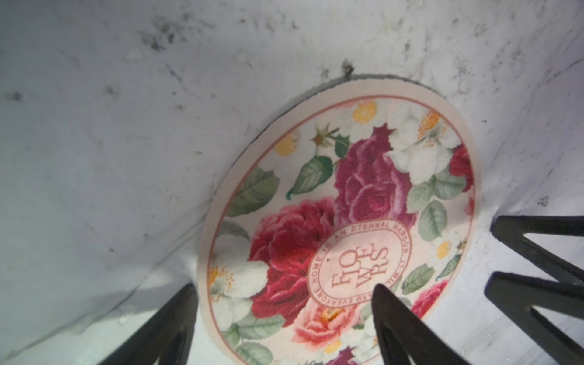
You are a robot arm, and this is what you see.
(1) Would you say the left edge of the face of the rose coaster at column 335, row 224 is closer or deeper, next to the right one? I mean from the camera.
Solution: Closer.
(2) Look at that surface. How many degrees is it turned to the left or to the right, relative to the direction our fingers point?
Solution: 17° right.
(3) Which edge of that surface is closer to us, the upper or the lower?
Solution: Upper.
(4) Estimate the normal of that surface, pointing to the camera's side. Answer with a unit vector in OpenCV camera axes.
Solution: [0.30, 0.31, -0.90]
